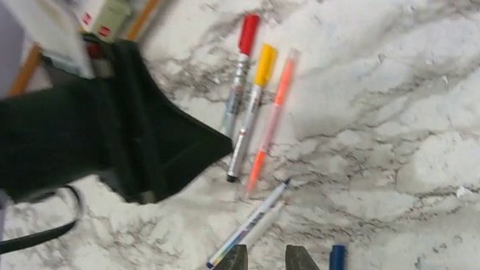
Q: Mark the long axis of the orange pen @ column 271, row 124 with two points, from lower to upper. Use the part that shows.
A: column 249, row 194 and column 295, row 49
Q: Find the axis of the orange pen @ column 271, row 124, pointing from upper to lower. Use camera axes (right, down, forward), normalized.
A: (-0.30, 0.95, 0.03)
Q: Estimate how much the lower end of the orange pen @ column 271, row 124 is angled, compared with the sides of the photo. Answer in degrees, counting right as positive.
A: -18
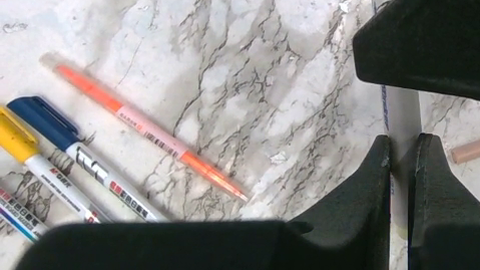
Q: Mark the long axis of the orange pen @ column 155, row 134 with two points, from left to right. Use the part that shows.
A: column 44, row 56 and column 247, row 199
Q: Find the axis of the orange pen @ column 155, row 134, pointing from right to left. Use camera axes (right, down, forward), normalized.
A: (-0.78, -0.61, 0.13)
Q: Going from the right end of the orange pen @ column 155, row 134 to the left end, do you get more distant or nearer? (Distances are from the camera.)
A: More distant.
